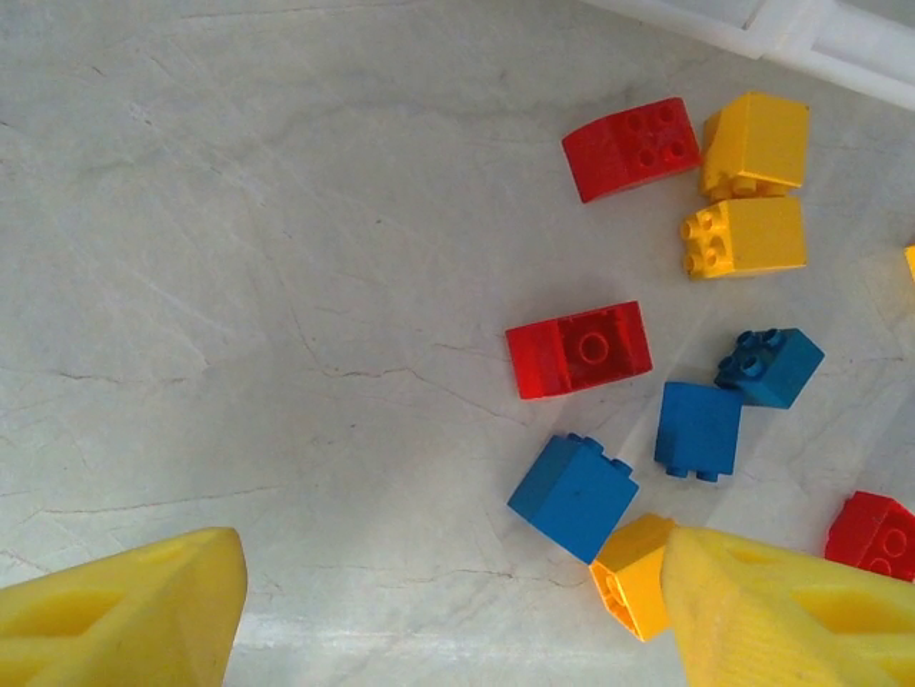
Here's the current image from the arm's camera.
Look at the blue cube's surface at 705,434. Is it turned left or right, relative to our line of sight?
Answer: right
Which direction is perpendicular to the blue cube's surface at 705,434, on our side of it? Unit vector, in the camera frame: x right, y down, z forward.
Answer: x=0.17, y=-0.06, z=-0.98
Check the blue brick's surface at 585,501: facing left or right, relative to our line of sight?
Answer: right
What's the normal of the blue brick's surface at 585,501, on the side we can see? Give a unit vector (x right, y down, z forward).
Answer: x=0.20, y=-0.06, z=-0.98
